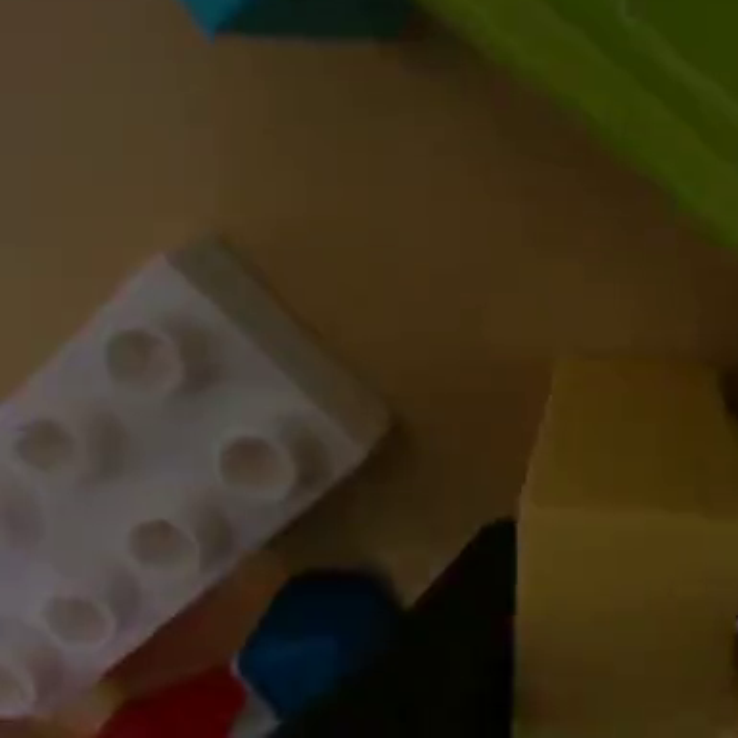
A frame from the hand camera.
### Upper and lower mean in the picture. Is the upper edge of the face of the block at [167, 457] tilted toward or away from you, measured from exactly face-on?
Toward.

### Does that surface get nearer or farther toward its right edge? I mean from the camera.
Nearer.

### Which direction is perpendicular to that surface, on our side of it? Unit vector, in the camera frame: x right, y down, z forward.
[-0.31, 0.36, -0.88]

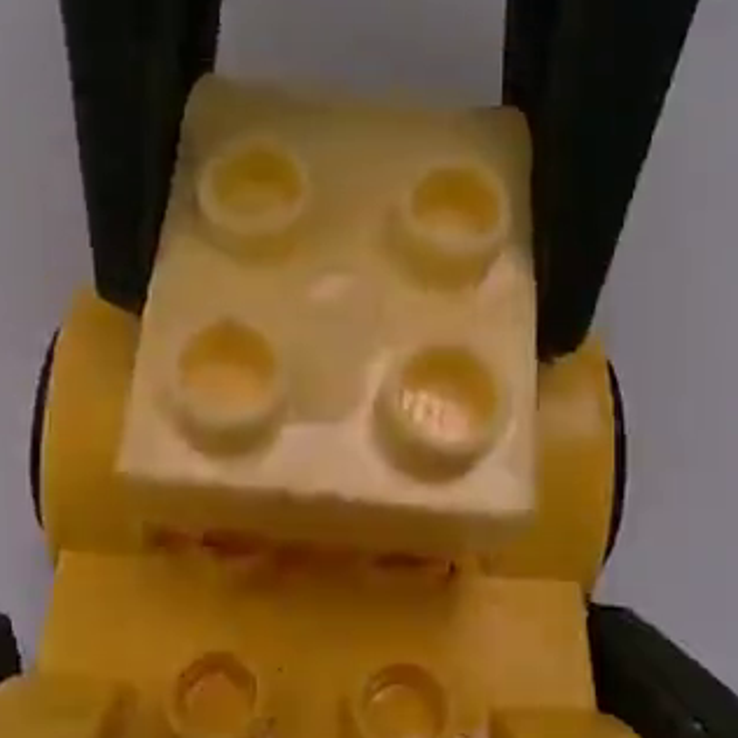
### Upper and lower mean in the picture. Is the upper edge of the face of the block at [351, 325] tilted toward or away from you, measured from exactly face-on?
Away.

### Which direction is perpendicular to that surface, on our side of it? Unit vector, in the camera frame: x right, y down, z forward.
[0.08, -0.35, -0.93]

